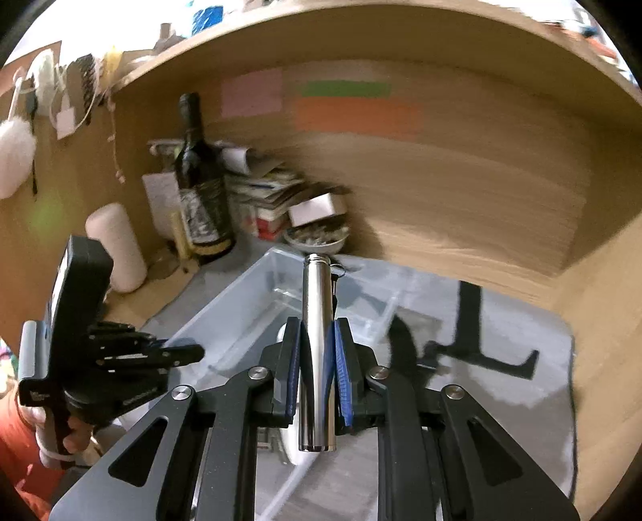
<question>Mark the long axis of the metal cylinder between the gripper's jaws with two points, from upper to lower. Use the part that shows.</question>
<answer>(319, 254) and (316, 451)</answer>
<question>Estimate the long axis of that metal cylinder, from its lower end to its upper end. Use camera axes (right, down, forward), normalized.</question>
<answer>(0.01, -0.82, 0.58)</answer>
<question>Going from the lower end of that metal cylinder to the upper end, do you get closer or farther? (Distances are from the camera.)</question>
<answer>Farther.</answer>
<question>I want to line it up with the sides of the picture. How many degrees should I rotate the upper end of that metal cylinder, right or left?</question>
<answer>Turn it 1° left.</answer>
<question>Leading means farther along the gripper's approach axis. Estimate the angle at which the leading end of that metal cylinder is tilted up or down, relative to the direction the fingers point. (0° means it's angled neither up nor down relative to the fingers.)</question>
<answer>41° up.</answer>
